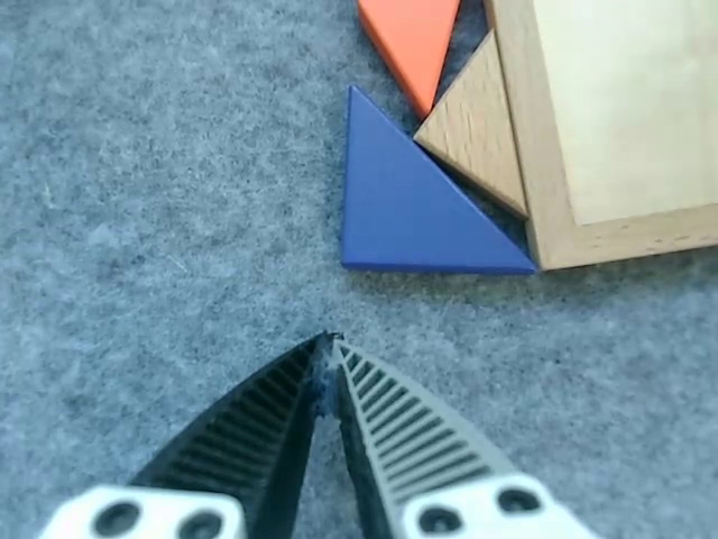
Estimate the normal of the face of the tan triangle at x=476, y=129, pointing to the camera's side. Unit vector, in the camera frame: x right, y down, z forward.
[-0.04, -0.05, -1.00]
